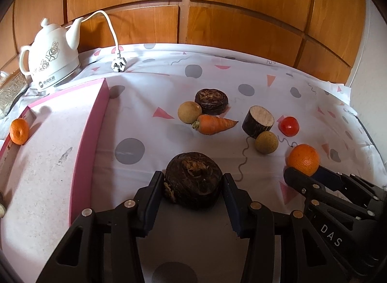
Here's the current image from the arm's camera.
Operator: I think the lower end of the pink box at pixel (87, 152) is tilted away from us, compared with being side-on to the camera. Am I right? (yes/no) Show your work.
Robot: Ends: lower (80, 227); upper (110, 80)
Axis, upper to lower (right, down, forward): x=0.27, y=0.73, z=-0.62
Result: No.
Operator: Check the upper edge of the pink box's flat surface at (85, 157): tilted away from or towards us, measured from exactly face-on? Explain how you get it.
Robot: Normal (right, down, forward): x=0.95, y=-0.13, z=0.27
Result: Away from us.
